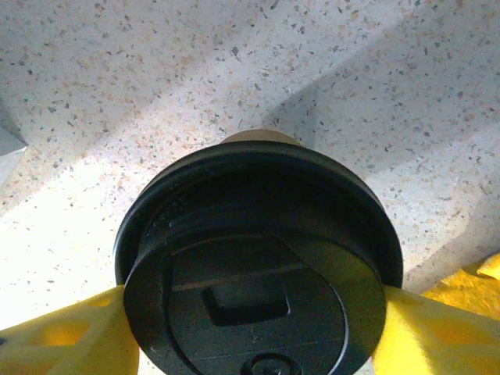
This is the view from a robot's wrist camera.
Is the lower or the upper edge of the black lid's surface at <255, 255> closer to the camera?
upper
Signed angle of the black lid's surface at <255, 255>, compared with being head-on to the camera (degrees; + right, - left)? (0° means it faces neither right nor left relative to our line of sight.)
-2
